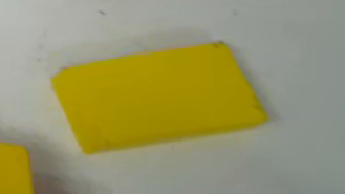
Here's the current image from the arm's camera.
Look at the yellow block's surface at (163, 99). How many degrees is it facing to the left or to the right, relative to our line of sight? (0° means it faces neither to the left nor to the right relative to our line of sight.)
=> 22 degrees to the right.
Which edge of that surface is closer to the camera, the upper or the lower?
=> The lower edge.
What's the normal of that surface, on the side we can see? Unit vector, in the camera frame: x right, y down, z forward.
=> (0.36, -0.36, -0.86)
